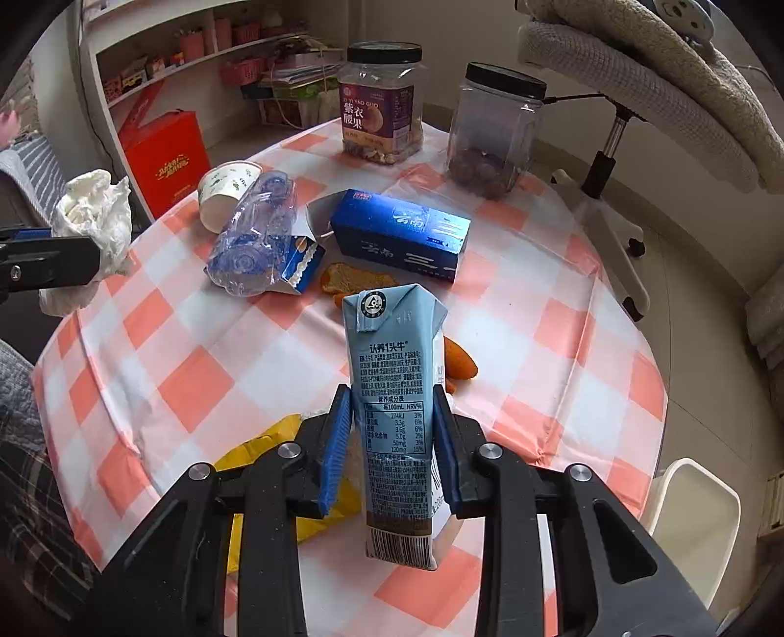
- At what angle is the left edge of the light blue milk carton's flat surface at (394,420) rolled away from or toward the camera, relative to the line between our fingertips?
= away by 18 degrees
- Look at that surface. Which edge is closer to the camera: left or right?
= right
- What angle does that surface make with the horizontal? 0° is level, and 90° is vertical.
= 30 degrees
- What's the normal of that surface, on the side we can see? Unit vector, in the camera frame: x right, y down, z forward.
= x=-0.30, y=-0.17, z=-0.94
